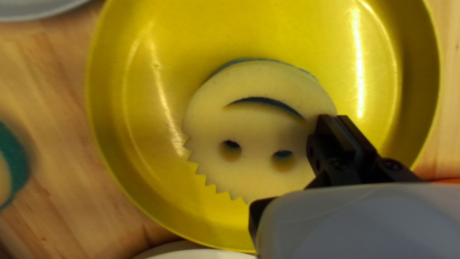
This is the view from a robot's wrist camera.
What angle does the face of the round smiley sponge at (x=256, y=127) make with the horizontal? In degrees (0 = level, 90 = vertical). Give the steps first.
Normal (right, down, forward): (-0.08, 0.45, -0.89)
Up: (0.03, 0.38, -0.92)
Result: 7°

